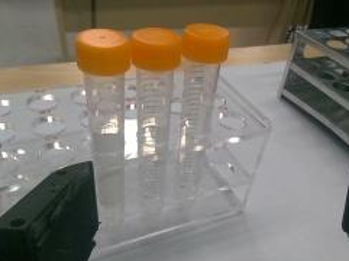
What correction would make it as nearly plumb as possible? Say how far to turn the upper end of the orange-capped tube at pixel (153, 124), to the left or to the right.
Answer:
0 degrees
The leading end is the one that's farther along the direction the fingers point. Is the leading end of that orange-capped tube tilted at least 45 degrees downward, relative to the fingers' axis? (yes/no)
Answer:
yes
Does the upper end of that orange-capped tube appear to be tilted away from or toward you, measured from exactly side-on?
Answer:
toward
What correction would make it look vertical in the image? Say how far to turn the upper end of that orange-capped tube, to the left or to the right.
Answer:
turn it left by 1 degree
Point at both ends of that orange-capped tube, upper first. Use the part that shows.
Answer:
(156, 27) and (151, 213)
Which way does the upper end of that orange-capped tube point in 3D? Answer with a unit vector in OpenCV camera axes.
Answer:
[0.07, -0.81, -0.58]
